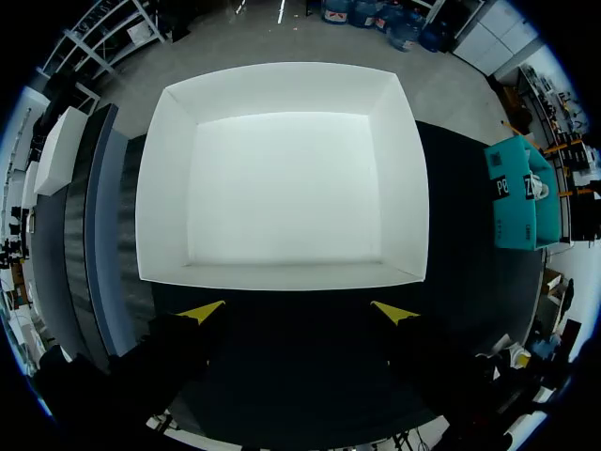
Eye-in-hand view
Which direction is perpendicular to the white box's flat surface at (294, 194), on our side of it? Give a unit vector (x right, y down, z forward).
x=0.01, y=-0.02, z=-1.00

